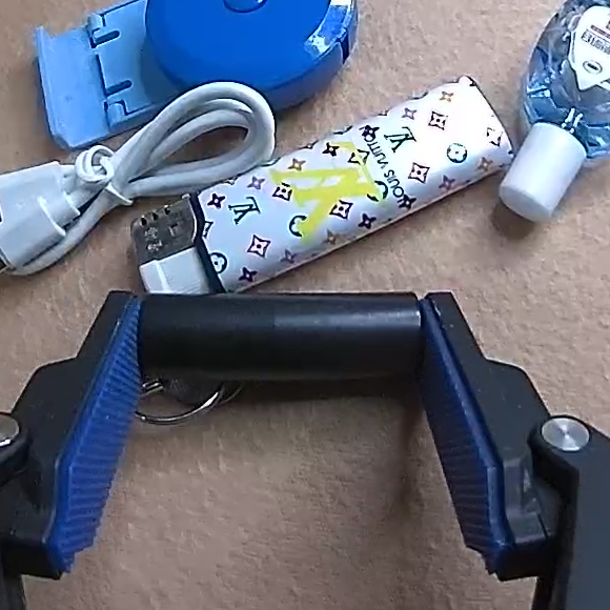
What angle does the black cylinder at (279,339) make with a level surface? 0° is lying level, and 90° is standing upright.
7°

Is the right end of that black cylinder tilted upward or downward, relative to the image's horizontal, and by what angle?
Downward by 1°

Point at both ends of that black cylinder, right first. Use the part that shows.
(424,338) and (135,333)

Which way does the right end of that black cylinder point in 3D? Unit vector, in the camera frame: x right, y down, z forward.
x=1.00, y=0.01, z=0.02

